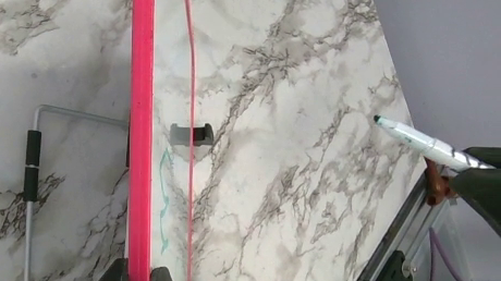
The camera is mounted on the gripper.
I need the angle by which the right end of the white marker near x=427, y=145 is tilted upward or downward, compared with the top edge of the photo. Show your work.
Ends: right x=487, y=175; left x=373, y=118
Result: down by 27°
